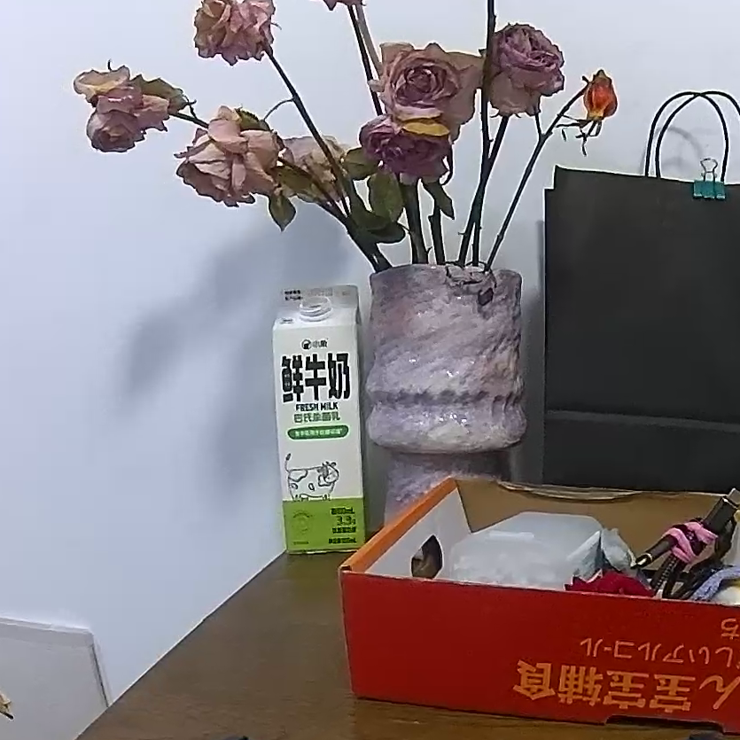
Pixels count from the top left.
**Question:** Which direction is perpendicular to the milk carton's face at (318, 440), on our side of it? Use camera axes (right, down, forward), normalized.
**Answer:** x=-0.07, y=0.03, z=-1.00

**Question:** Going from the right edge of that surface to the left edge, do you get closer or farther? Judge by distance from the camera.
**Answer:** farther

